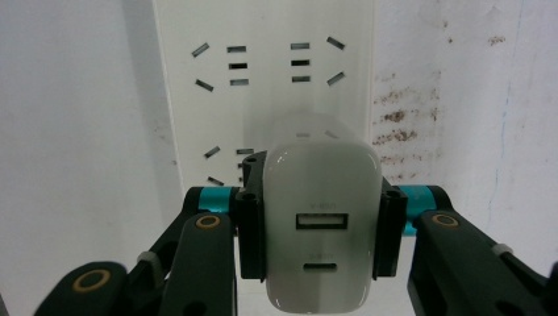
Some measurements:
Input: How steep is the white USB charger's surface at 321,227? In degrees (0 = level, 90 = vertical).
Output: 2 degrees
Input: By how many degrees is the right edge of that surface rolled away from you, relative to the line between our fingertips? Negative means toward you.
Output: 0
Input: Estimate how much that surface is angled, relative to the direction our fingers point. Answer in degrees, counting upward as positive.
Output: 0
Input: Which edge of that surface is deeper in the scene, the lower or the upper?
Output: lower
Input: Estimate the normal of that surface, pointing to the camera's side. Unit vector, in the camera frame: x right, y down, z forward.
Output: [0.00, 0.31, -0.95]
